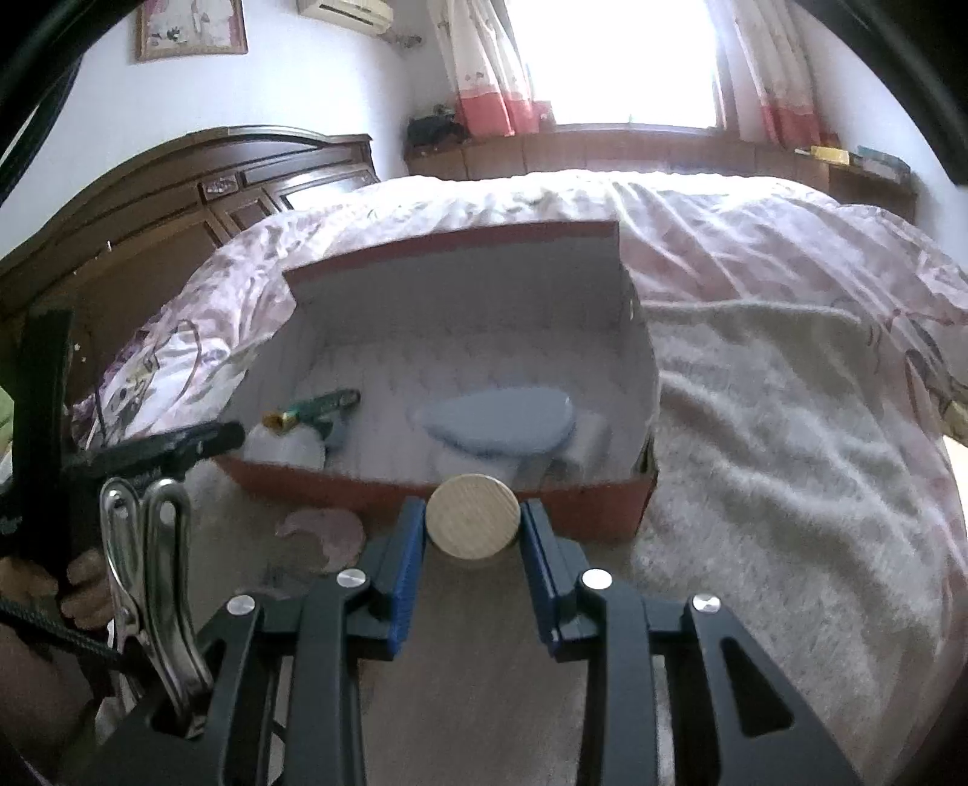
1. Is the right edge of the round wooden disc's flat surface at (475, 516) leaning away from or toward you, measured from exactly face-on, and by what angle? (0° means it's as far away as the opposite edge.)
4° toward
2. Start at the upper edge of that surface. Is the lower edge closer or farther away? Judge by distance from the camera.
closer
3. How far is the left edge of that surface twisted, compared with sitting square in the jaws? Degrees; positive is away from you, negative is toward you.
5
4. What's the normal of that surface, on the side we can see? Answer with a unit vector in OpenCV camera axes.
[-0.05, -0.61, -0.79]
